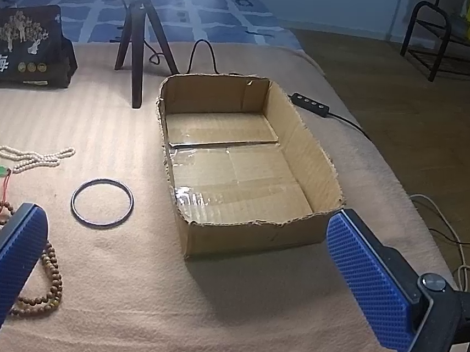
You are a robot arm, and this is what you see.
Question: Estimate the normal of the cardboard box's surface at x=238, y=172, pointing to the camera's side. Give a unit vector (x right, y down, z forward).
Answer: [0.16, -0.70, -0.70]

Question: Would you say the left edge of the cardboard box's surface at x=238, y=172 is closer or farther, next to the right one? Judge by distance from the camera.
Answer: closer

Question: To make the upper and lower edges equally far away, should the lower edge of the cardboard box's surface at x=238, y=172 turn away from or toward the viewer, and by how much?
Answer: turn it away from the viewer by 46°

